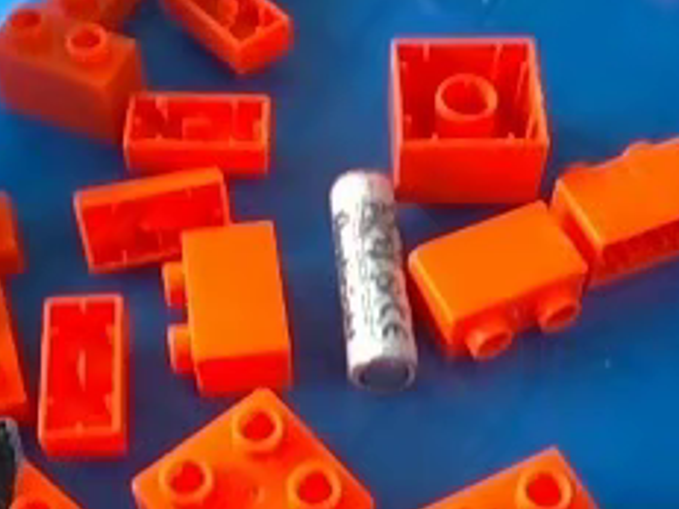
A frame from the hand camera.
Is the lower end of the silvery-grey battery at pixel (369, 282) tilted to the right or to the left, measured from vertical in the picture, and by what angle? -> 7 degrees to the right
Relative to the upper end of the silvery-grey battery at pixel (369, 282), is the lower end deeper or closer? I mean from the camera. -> closer
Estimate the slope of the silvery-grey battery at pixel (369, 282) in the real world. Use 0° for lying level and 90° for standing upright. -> 0 degrees
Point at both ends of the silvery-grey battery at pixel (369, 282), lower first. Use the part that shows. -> (383, 391) and (356, 171)
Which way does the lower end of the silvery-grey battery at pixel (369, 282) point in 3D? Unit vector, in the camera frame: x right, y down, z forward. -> x=0.09, y=0.80, z=-0.60
